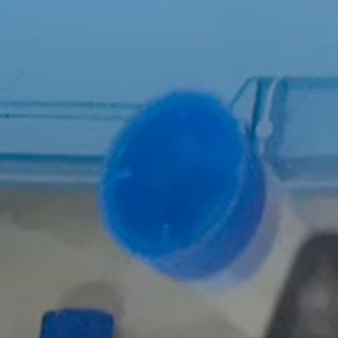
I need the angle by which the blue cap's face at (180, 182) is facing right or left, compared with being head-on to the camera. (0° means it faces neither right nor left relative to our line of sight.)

Left by 23 deg

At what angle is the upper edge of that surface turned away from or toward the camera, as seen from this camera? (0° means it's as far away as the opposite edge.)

Away from the camera by 8 deg

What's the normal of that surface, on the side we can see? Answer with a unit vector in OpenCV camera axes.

[-0.39, -0.14, -0.91]

